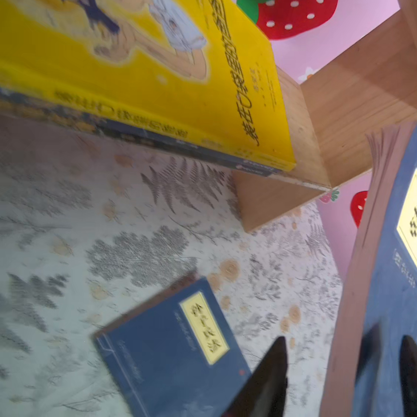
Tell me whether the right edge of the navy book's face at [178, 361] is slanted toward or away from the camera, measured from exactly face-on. away from the camera
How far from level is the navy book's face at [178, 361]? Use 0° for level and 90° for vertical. 5 degrees
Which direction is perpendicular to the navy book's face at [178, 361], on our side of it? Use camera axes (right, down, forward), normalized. x=0.51, y=-0.29, z=-0.81
